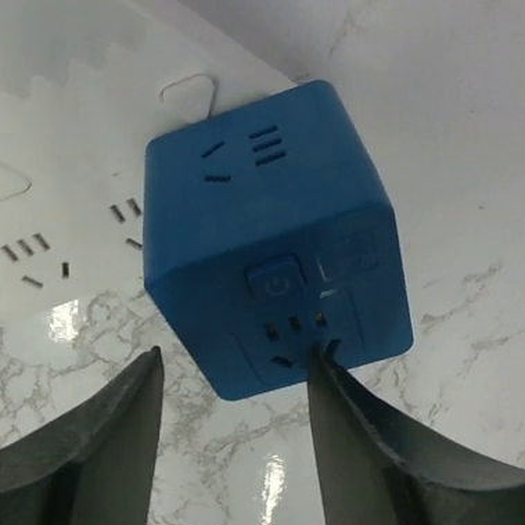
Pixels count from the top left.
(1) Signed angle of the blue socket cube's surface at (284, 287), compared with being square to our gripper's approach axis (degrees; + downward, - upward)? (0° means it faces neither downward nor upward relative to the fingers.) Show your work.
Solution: Normal (right, down, forward): x=0.09, y=0.57, z=-0.82
Fingers: x=-0.03, y=-0.73, z=0.69
Result: -12
